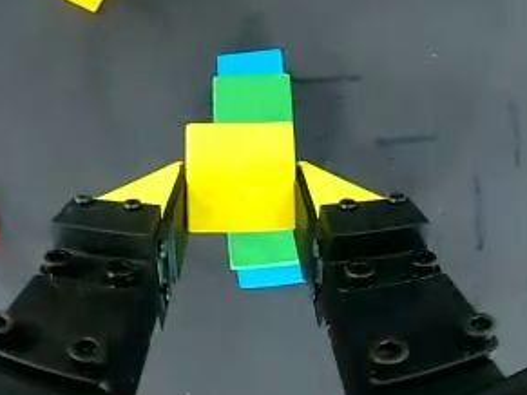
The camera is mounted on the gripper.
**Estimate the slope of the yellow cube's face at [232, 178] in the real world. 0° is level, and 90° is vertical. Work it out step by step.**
Normal (right, down, forward): [-0.05, 0.04, -1.00]
Up: [0.00, 0.08, -1.00]
Result: 3°

